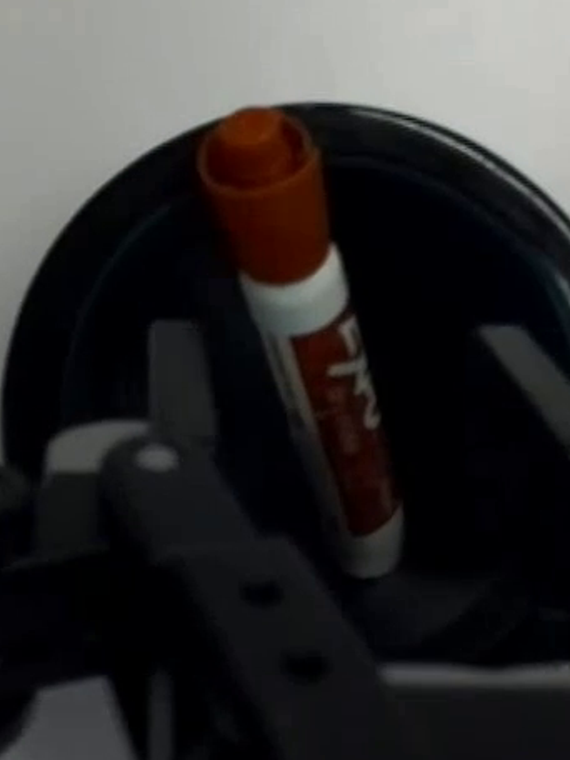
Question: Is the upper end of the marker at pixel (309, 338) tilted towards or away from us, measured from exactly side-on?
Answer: towards us

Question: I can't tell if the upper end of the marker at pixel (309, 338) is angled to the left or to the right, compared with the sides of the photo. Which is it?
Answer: to the left

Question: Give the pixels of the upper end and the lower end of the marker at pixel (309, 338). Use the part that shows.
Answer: (239, 110) and (382, 574)

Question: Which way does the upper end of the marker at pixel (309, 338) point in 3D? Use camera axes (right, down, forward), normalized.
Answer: x=-0.21, y=-0.63, z=-0.74

